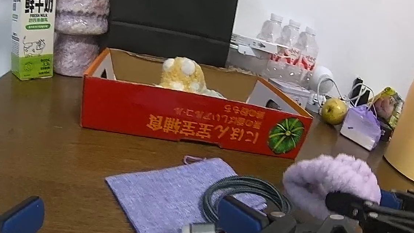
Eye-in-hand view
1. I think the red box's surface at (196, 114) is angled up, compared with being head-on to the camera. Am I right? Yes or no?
No.
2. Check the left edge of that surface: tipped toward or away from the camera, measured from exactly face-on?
Toward.
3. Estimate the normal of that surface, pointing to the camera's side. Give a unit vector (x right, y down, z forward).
[0.19, 0.42, -0.89]
